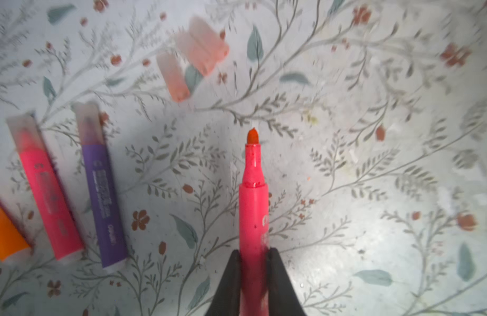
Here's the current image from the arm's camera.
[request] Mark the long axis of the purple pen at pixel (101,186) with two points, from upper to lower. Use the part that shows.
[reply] (83,101) and (118,270)
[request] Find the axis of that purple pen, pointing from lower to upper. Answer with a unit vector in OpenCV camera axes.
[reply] [-0.31, -0.94, 0.14]
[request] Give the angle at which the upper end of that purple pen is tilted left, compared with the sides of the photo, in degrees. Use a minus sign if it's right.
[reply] 11
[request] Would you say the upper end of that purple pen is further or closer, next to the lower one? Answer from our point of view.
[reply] further
